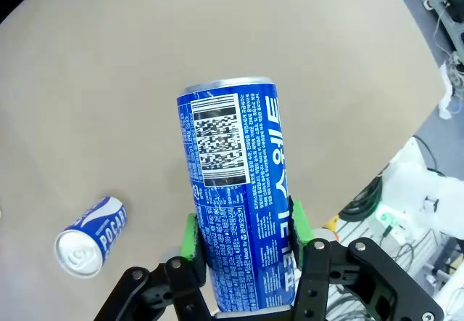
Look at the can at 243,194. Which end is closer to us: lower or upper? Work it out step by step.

Ends: lower 257,309; upper 228,79
Axis, upper to lower (right, down, forward): x=0.13, y=0.99, z=0.09
Result: Upper.

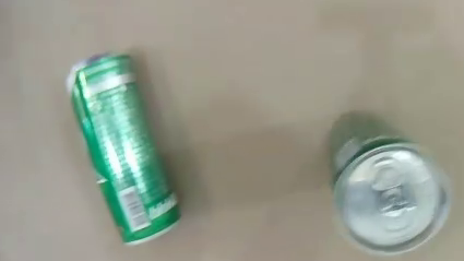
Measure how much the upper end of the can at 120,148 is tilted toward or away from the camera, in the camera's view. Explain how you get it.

Ends: upper 95,55; lower 153,237
Axis, lower to upper (right, down, forward): x=-0.29, y=-0.95, z=-0.08
Result: Toward by 2 deg.

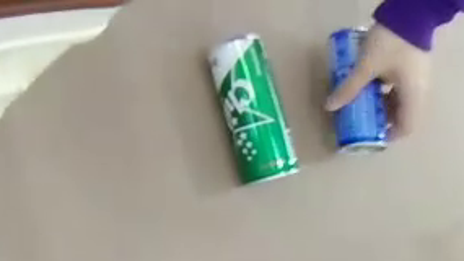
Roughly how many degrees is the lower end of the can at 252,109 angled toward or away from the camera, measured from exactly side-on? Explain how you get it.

Ends: lower 273,178; upper 230,39
Axis, upper to lower (right, down, forward): x=0.29, y=0.95, z=-0.08
Result: Toward by 6 deg.

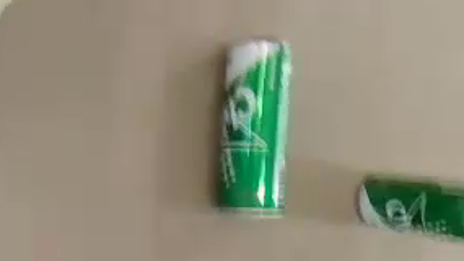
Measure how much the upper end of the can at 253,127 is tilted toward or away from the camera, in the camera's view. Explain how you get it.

Ends: upper 259,40; lower 249,215
Axis, lower to upper (right, down, forward): x=0.04, y=-0.99, z=0.10
Result: Away by 6 deg.

